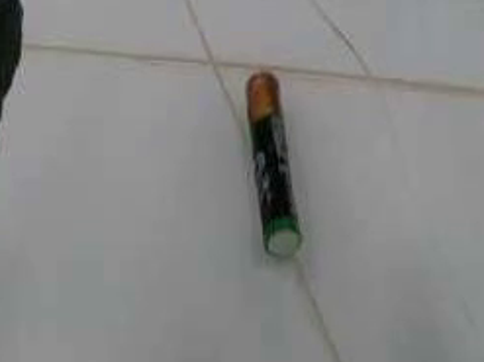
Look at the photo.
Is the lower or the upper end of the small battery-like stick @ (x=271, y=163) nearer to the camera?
The lower end
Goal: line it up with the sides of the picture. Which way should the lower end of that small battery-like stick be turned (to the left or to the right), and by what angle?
Turn it 8° to the left
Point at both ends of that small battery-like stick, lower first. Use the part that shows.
(x=284, y=258) and (x=258, y=73)
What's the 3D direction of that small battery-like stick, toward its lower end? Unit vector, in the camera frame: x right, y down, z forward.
(0.11, 0.80, -0.59)
